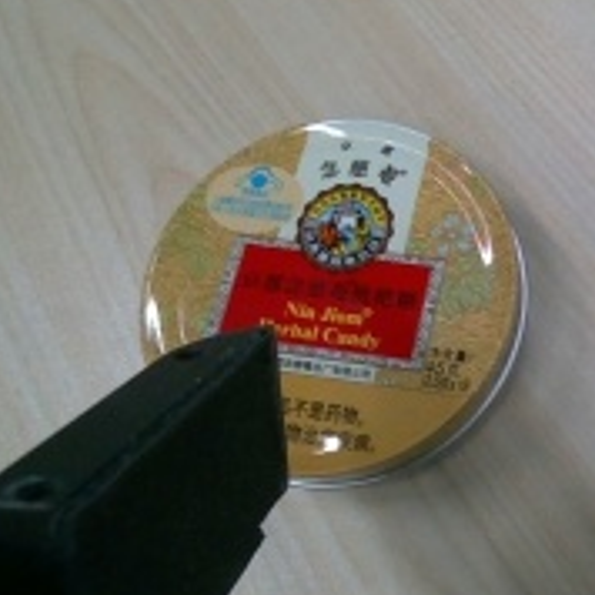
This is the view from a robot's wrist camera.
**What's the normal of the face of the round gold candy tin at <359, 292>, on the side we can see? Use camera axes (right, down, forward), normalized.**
x=-0.34, y=-0.33, z=-0.88

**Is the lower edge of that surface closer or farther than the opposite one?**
Closer

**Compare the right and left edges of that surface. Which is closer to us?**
The right edge

